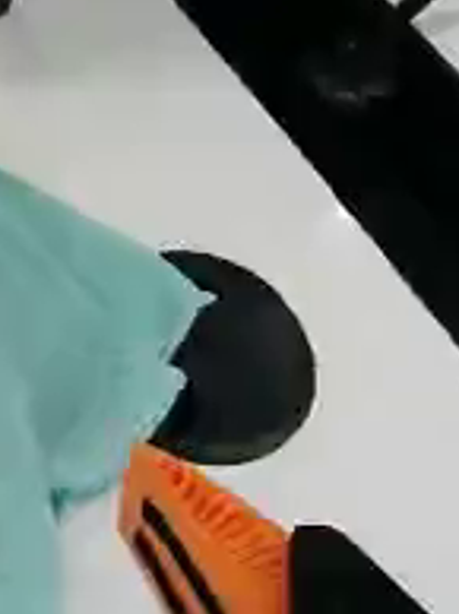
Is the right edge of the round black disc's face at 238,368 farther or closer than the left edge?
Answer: farther
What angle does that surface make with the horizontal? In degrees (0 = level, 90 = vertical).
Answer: 1 degree
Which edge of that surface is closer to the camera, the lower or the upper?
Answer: the lower edge
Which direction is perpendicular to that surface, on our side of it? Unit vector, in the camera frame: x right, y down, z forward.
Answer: (0.45, -0.35, -0.82)
